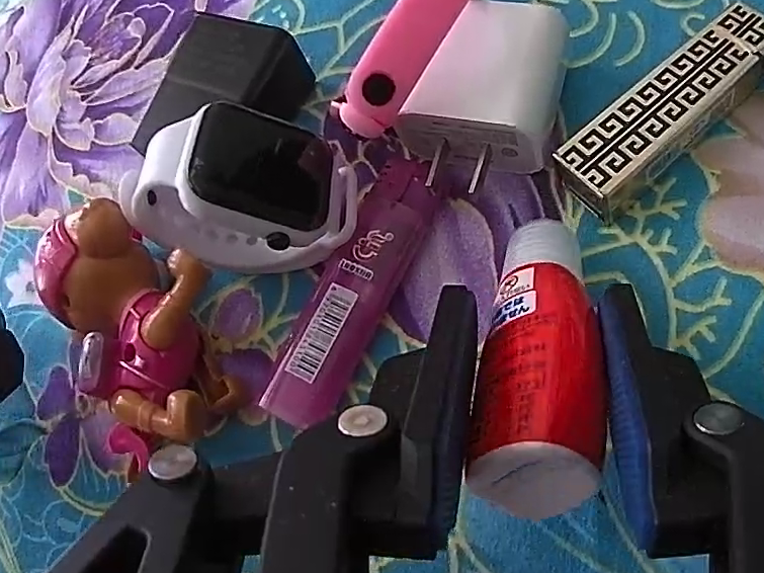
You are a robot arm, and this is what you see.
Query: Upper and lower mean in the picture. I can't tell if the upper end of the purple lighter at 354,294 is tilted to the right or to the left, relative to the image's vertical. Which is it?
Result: right
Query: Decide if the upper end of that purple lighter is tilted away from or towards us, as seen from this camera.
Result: away
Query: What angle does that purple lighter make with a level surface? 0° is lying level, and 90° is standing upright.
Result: 4 degrees
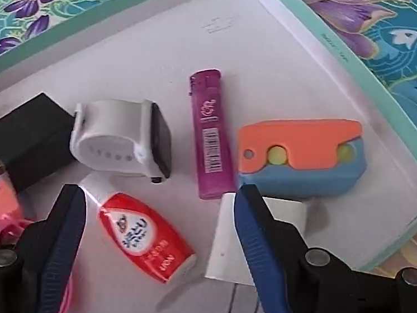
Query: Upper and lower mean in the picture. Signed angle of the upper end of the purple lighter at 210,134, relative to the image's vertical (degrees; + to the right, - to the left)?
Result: -6
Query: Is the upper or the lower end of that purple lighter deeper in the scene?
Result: upper
